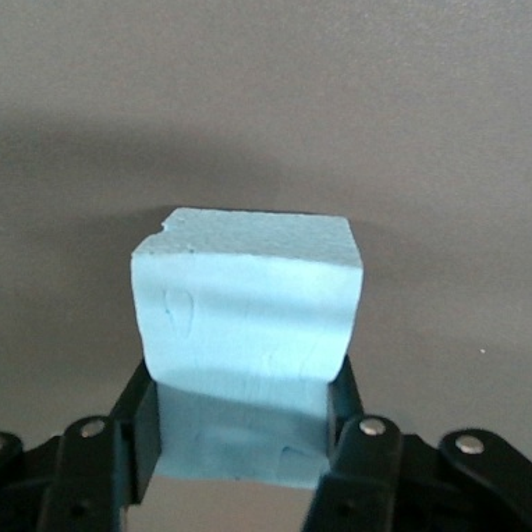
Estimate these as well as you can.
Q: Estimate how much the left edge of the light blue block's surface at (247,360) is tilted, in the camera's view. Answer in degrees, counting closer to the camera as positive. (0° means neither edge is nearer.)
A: -4
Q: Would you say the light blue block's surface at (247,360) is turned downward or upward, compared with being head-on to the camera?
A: down
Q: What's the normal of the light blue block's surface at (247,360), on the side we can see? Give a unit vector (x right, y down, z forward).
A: (-0.02, 0.36, -0.93)
